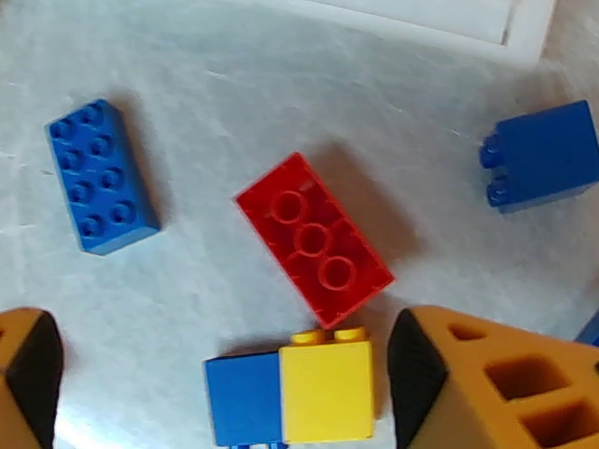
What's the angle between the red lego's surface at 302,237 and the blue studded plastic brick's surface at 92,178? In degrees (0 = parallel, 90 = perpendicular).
1 deg.
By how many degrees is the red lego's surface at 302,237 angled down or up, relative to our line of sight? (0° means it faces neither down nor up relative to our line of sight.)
6 deg up.
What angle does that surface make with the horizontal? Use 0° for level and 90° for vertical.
1 deg.
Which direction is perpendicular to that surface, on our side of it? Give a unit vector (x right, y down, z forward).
[-0.16, -0.12, -0.98]
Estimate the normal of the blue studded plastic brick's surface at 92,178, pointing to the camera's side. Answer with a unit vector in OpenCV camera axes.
[-0.16, -0.14, -0.98]
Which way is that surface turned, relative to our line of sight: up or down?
Up.
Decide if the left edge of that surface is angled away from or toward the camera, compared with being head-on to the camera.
Away from the camera.
